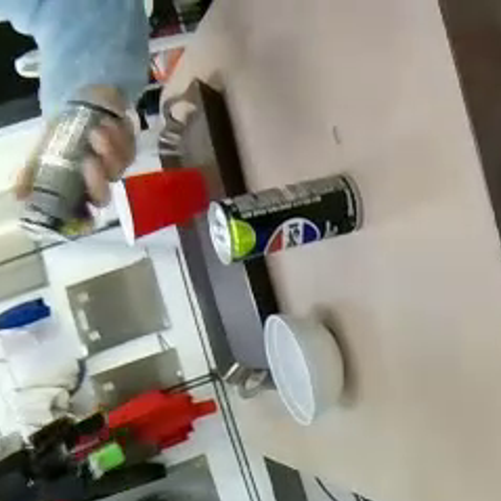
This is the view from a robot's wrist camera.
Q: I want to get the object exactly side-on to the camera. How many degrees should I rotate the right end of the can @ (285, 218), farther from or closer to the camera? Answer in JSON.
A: {"turn": "closer", "degrees": 20}
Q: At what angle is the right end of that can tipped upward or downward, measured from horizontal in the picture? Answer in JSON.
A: {"direction": "up", "degrees": 13}
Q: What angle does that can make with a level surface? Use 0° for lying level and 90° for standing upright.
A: 88 degrees
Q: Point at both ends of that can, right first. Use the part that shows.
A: (361, 202) and (211, 236)
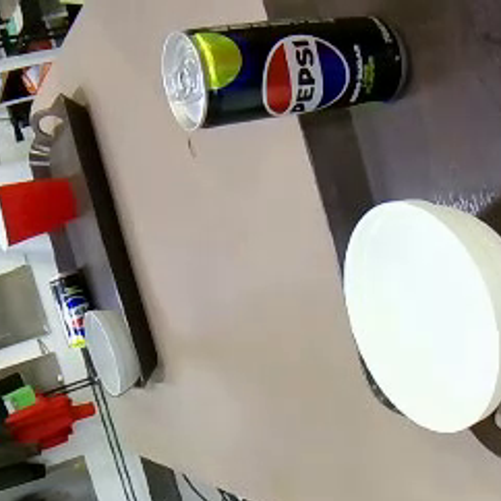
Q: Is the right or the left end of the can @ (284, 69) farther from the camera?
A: the right end
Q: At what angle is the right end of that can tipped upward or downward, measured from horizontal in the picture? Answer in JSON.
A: {"direction": "up", "degrees": 7}
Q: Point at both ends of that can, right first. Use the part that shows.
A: (405, 58) and (163, 87)
